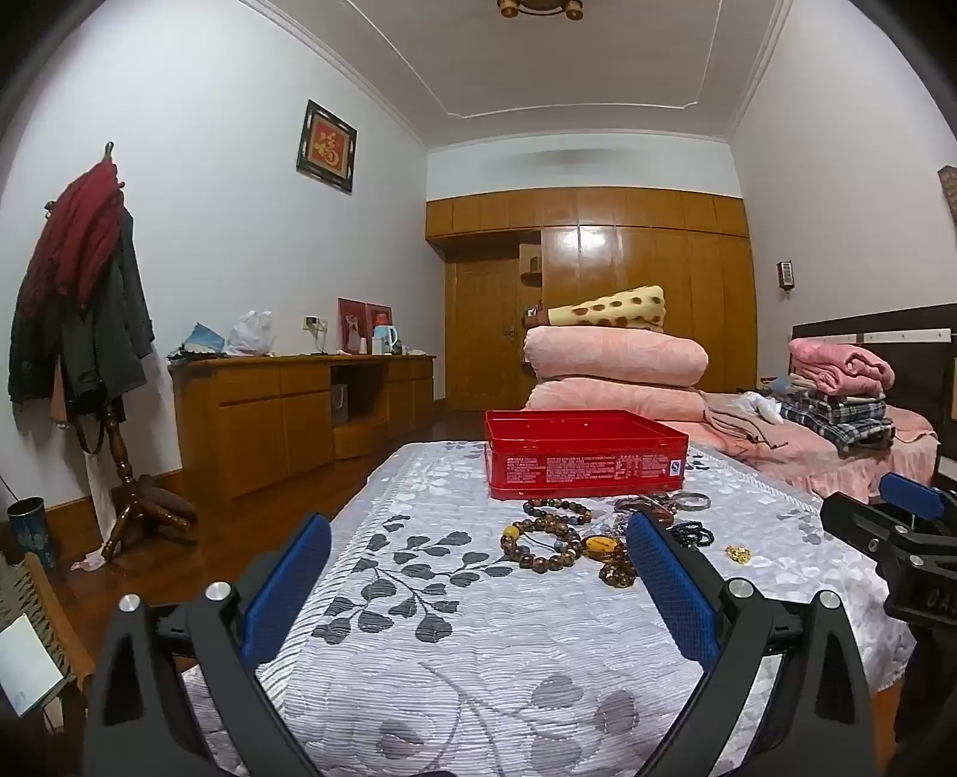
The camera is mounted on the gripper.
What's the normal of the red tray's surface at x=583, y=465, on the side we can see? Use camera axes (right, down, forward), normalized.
x=0.01, y=0.06, z=-1.00
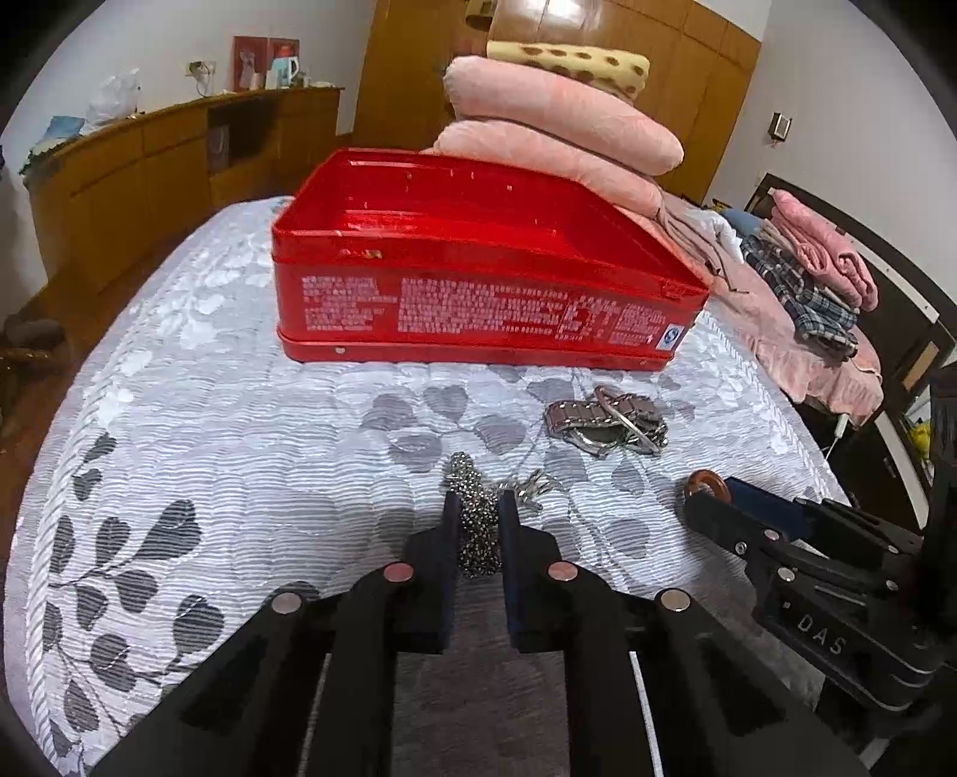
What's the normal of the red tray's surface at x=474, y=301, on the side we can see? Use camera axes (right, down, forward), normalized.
x=0.20, y=0.71, z=-0.67
